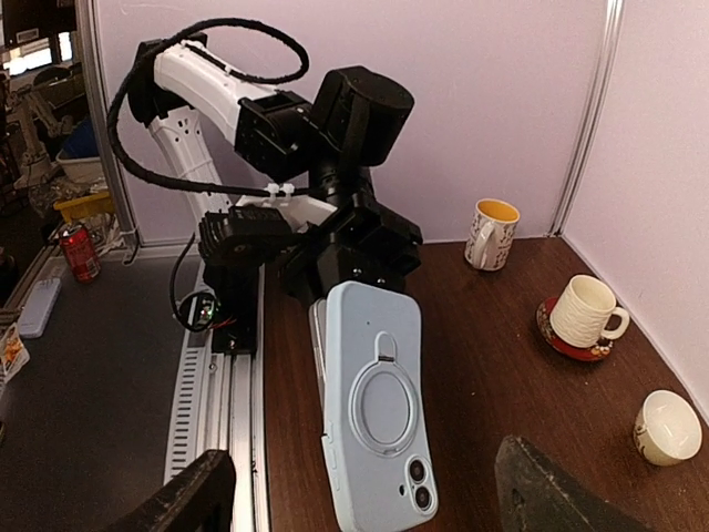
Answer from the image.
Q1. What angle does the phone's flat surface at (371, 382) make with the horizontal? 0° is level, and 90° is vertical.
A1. 46 deg

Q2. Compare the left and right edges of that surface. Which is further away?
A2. The right edge

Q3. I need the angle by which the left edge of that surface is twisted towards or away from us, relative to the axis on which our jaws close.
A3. 43 deg towards us

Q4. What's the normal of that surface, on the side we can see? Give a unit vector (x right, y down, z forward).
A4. x=0.66, y=-0.31, z=-0.69

